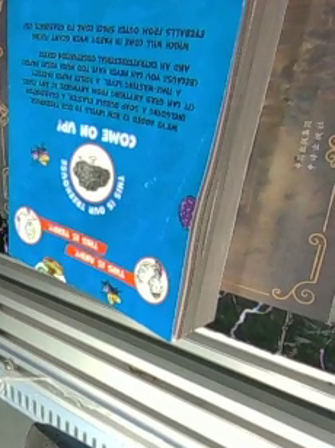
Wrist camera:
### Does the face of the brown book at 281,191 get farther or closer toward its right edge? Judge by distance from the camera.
closer

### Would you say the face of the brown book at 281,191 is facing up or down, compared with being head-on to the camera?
down

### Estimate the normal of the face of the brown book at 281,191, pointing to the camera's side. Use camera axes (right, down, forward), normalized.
[-0.59, 0.28, -0.75]

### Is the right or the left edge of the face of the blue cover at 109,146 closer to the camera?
right

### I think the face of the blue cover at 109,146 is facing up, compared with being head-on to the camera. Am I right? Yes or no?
no

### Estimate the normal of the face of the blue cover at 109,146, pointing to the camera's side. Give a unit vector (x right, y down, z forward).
[-0.62, 0.26, -0.74]

